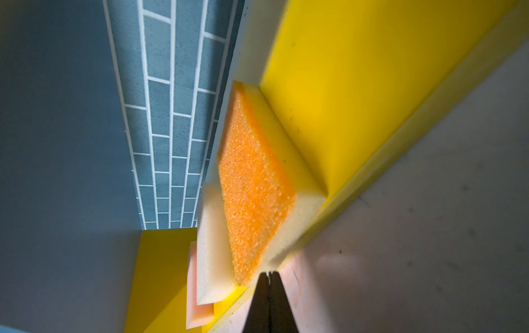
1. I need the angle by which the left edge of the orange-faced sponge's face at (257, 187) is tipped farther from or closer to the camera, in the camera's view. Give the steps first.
Normal (right, down, forward): [-0.87, -0.06, -0.49]
Result: 63 degrees farther
